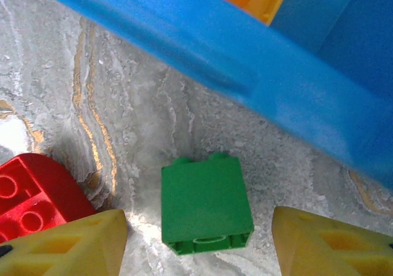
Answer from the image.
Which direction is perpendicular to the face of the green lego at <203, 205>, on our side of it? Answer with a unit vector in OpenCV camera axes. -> x=-0.09, y=-0.57, z=-0.82
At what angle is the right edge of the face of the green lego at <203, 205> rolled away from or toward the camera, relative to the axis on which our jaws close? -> toward by 4 degrees
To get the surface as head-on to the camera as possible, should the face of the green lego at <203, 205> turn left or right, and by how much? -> turn it right by 4 degrees
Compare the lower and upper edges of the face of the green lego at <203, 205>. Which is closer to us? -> lower
